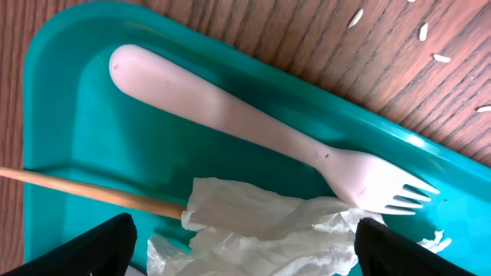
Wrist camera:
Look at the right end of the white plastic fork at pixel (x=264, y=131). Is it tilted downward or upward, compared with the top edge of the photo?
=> Down
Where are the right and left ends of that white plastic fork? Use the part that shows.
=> (x=429, y=210) and (x=110, y=58)
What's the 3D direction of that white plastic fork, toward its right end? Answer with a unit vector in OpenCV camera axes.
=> x=0.90, y=0.43, z=0.03
